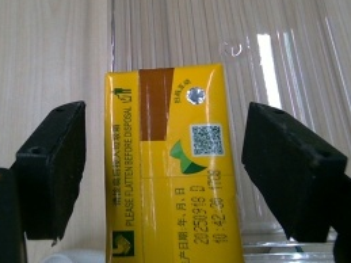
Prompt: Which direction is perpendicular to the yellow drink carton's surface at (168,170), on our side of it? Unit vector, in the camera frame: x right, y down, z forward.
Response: [0.03, -0.21, -0.98]

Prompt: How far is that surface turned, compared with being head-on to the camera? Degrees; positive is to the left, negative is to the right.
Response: -1

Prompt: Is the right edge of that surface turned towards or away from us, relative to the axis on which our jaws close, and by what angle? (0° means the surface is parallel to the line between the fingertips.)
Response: 6° towards

